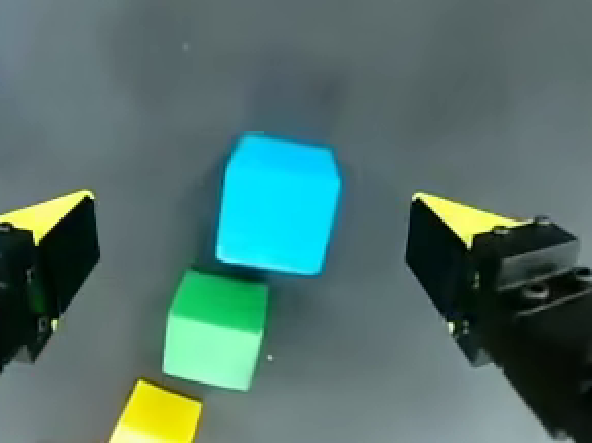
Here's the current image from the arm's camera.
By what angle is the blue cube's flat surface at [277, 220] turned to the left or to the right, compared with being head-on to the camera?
to the left by 3°
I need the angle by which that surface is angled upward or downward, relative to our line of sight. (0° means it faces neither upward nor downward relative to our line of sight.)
downward by 24°
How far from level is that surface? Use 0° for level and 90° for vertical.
1°
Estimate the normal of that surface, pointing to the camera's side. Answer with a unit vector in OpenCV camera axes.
[0.00, 0.41, -0.91]
